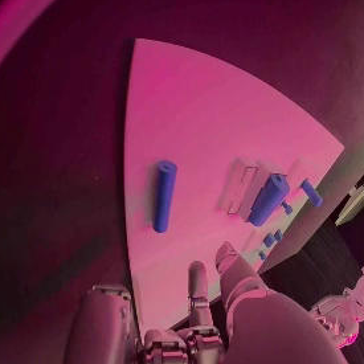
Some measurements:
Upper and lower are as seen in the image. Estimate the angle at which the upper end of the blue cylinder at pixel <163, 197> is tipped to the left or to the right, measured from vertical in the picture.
7 degrees right
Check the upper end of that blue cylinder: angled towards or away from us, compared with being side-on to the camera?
towards
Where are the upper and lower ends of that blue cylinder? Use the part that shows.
<169, 161> and <159, 232>
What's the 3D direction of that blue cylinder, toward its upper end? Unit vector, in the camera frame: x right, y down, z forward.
(0.20, -0.85, -0.49)
